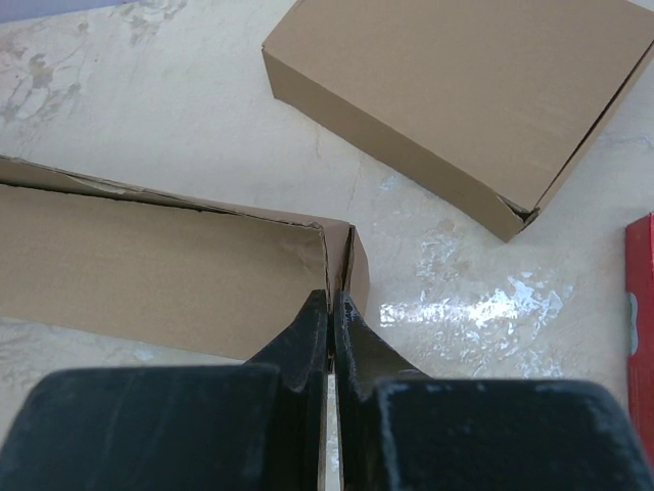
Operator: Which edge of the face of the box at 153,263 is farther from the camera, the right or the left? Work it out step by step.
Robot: Normal (right, down, forward): x=-0.22, y=-0.03, z=-0.97
Result: left
